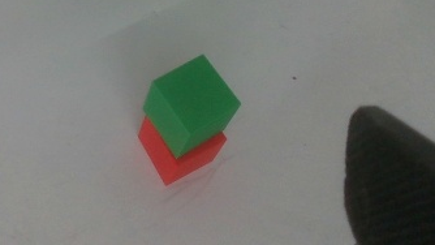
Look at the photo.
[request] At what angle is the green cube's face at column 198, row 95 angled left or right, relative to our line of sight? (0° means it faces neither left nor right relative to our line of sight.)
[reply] 11° right
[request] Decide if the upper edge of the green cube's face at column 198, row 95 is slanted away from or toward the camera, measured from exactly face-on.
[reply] Away from the camera
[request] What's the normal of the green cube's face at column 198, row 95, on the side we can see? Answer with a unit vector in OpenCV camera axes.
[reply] x=0.21, y=-0.33, z=-0.92
